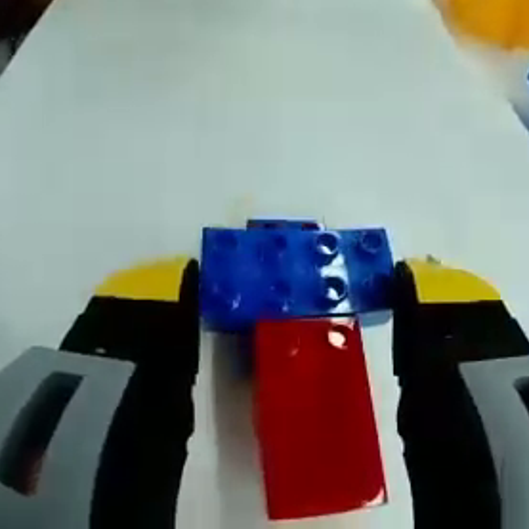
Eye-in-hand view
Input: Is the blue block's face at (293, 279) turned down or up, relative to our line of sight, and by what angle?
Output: 21 degrees up
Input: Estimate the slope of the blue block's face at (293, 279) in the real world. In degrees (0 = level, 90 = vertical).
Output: 3 degrees
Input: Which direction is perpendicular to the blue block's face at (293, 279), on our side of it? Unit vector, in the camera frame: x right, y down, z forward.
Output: (0.04, -0.40, -0.92)
